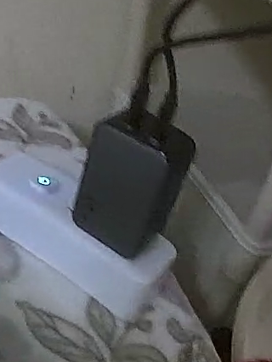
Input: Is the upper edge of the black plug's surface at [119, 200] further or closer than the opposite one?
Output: Closer
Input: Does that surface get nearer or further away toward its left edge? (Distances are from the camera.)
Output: Further away
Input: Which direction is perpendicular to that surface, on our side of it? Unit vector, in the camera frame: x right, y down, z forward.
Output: x=-0.38, y=0.38, z=-0.84
